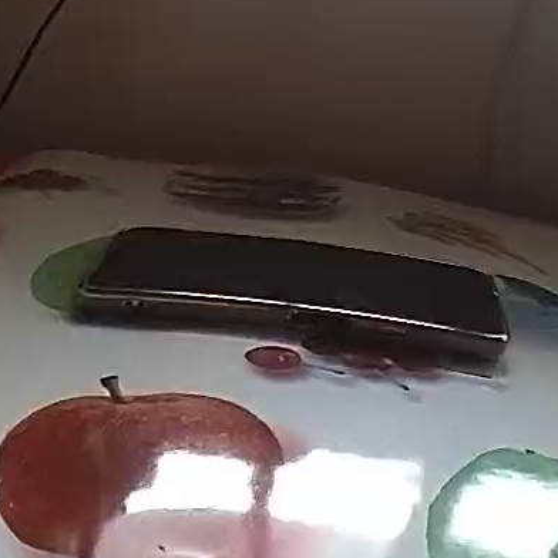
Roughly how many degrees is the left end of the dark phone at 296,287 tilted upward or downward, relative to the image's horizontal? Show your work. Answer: Ends: left 80,271; right 511,322
Result: 7 degrees upward.
